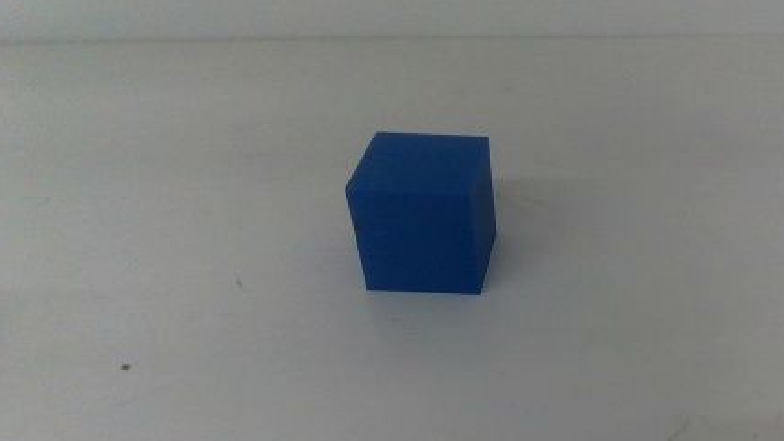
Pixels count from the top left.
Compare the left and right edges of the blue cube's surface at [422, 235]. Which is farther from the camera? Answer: Left
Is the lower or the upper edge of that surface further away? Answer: Lower
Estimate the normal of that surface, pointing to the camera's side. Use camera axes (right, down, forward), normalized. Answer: x=-0.19, y=0.58, z=-0.79
